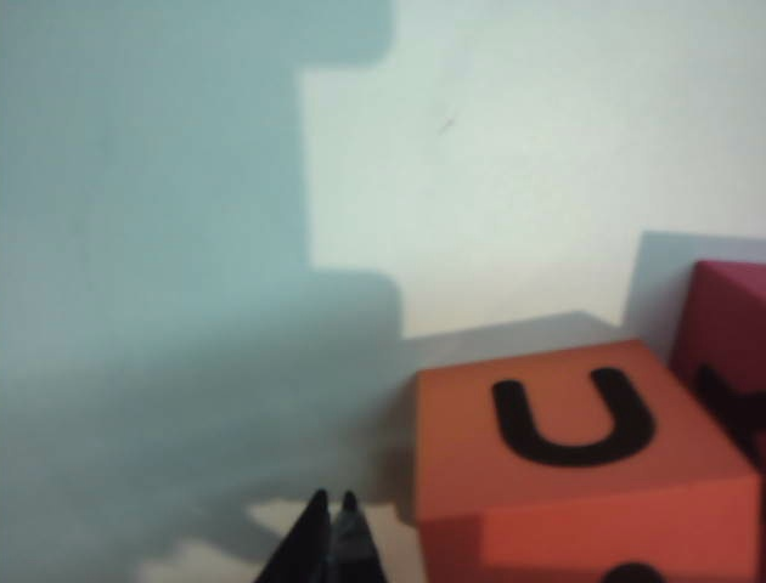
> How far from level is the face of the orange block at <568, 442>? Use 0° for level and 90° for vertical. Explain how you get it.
Normal (right, down, forward): [-0.21, -0.95, -0.25]
Up: [-0.07, 0.32, -0.94]
Result: 87 degrees
